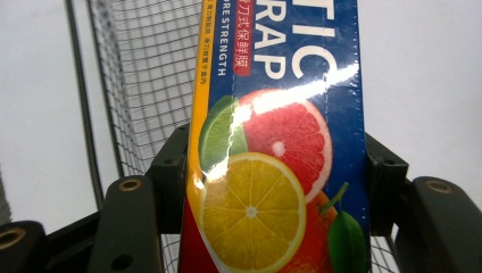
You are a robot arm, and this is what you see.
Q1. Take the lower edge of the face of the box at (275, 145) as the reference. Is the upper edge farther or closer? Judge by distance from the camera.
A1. farther

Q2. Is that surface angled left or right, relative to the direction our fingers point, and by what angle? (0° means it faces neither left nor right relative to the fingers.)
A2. 1° right

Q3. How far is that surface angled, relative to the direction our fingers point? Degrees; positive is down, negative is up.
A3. -30

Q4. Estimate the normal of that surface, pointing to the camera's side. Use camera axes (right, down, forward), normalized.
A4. x=0.02, y=-0.22, z=-0.97

